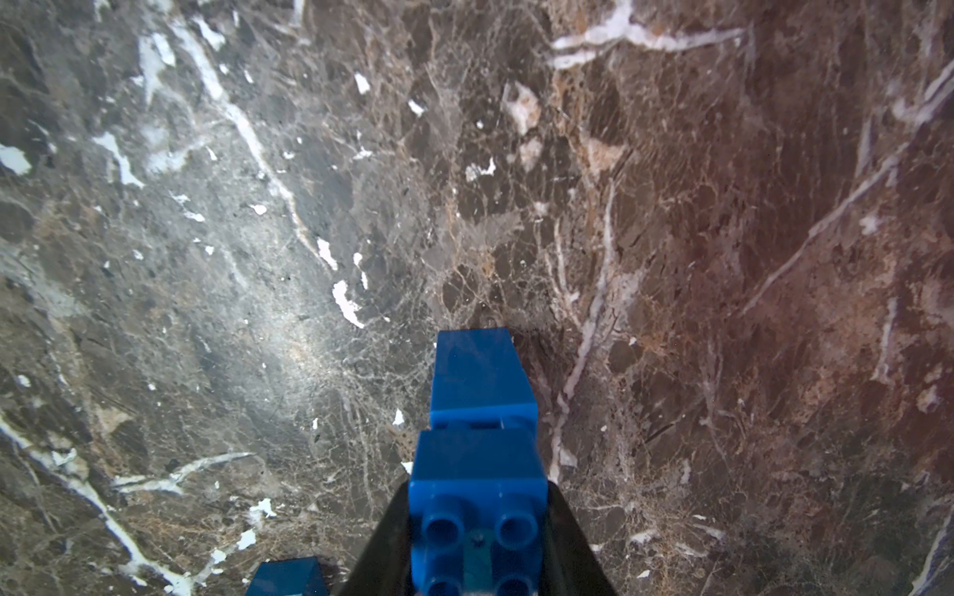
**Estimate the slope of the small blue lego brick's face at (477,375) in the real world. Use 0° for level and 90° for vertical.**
89°

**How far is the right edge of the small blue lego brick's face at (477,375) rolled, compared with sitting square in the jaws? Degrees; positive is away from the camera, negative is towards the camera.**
-3

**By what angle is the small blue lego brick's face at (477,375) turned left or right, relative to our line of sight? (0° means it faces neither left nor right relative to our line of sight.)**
Left by 6°

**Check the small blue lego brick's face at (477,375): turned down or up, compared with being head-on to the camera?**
Up

